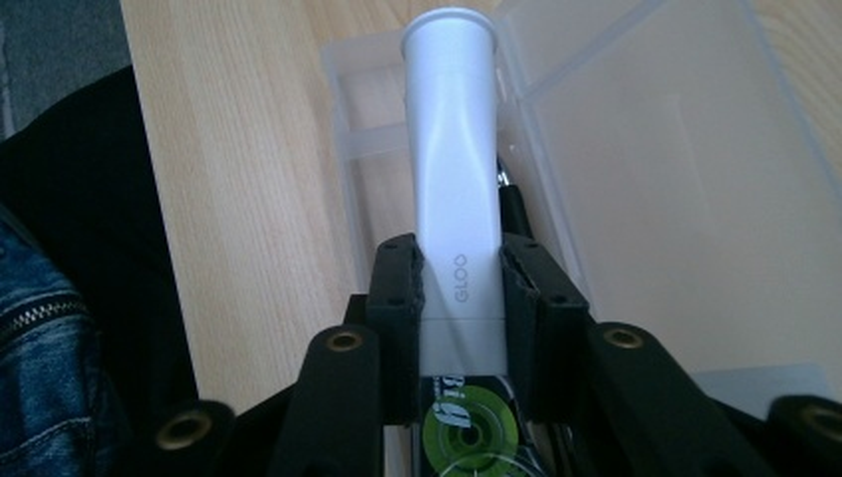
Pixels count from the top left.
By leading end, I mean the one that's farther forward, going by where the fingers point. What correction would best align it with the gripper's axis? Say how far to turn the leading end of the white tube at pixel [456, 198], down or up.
turn it 63 degrees down
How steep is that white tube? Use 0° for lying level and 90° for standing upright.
5 degrees
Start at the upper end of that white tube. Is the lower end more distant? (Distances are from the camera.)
nope
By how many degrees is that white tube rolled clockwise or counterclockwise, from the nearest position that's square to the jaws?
3 degrees counterclockwise
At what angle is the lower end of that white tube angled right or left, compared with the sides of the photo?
3 degrees right
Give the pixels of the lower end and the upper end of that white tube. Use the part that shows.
[466, 375] and [445, 8]
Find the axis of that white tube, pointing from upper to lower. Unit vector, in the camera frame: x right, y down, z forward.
x=0.04, y=0.98, z=-0.17
